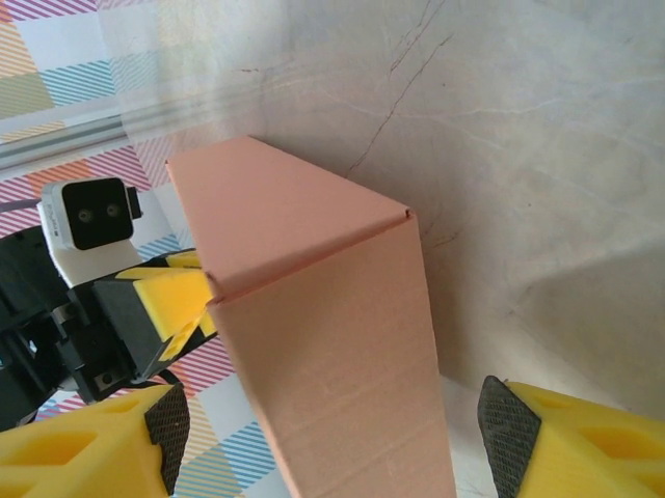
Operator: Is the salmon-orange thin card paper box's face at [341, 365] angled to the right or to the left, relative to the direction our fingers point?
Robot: to the right
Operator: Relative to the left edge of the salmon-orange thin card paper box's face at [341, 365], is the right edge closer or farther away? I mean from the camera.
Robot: farther away
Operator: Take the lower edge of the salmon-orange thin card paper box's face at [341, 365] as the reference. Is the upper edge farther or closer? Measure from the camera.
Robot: closer
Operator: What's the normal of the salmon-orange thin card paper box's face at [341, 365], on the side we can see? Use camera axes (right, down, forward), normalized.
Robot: (0.39, 0.34, -0.86)
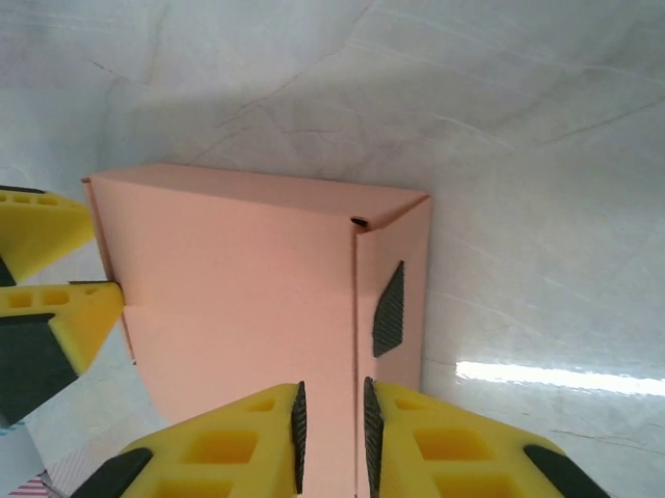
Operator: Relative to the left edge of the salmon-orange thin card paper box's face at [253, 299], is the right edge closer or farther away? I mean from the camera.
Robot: closer
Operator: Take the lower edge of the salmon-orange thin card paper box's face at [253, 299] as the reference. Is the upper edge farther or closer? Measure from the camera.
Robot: closer
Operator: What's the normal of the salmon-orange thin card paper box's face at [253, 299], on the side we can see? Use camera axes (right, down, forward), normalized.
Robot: (-0.55, 0.30, -0.78)
